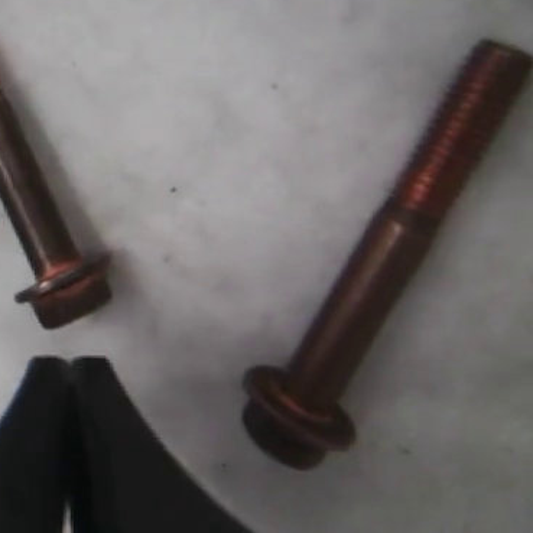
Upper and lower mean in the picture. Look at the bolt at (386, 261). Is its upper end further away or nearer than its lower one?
nearer

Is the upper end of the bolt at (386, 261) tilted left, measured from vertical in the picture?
no

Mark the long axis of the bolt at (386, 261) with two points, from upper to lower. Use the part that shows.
(510, 47) and (274, 457)

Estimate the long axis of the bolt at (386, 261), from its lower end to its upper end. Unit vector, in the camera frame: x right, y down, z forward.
x=0.43, y=-0.86, z=-0.28

